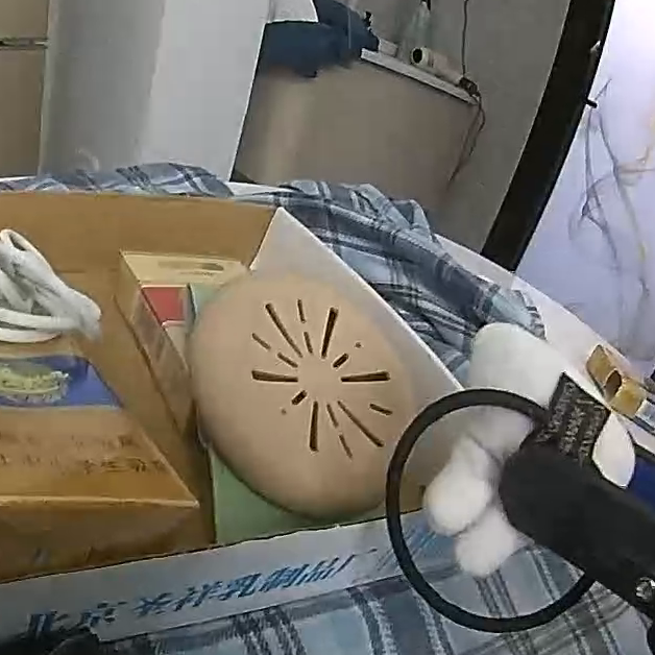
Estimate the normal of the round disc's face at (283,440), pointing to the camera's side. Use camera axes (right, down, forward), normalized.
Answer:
x=0.56, y=-0.50, z=-0.66
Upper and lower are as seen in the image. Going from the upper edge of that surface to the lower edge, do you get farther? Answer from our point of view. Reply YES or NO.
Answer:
NO
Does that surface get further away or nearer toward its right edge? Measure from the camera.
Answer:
Further away.
